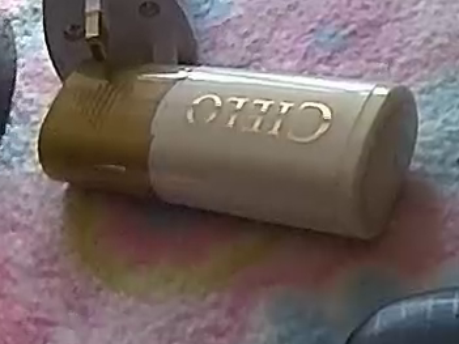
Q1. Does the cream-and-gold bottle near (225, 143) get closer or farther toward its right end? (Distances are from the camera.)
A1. Closer

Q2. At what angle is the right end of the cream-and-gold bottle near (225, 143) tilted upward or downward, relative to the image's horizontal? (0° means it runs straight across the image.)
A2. Down by 9°

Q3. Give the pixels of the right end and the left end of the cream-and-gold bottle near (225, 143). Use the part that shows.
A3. (410, 173) and (43, 113)

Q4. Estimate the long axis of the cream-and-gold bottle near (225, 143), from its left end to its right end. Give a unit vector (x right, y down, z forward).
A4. [0.82, 0.14, -0.56]

